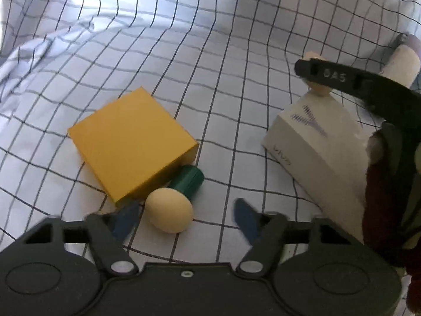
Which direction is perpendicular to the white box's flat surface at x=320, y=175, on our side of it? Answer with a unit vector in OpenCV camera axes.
[-0.73, 0.47, -0.49]
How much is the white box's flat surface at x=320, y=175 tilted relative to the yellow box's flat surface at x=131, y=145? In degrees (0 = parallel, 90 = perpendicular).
87 degrees
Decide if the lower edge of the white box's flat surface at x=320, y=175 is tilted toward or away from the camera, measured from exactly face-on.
away
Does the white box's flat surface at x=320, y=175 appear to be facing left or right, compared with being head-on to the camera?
left
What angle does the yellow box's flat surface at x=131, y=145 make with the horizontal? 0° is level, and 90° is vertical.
1 degree
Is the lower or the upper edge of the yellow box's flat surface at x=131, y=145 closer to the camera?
lower
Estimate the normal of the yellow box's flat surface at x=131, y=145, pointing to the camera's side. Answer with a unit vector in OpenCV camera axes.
[0.20, -0.47, -0.86]
